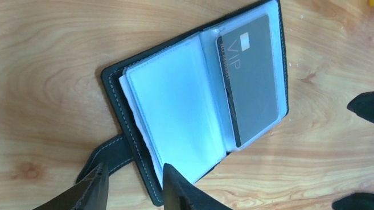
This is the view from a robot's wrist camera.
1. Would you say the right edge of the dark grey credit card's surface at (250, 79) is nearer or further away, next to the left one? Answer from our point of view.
Further away.
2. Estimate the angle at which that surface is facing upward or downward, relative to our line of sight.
6° downward.
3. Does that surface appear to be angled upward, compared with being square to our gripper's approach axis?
Yep.
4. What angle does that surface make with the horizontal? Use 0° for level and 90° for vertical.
2°.
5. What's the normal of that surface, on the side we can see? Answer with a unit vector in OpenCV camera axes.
[0.64, 0.12, -0.76]
